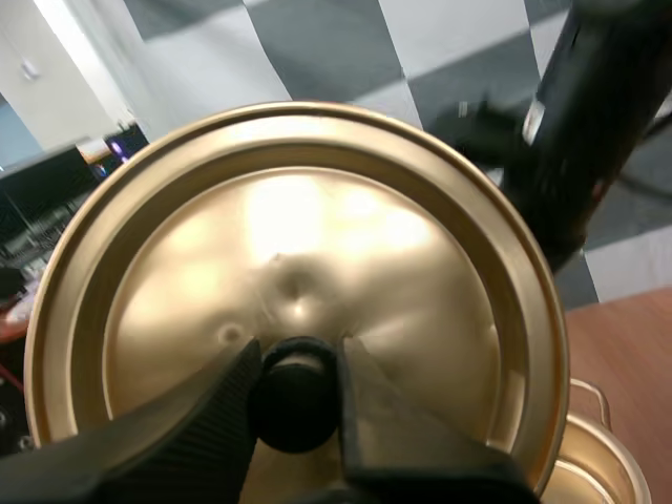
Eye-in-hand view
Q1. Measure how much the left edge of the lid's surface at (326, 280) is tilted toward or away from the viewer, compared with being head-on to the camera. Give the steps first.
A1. Normal (right, down, forward): x=0.03, y=-0.13, z=-0.99
Result: 0 degrees

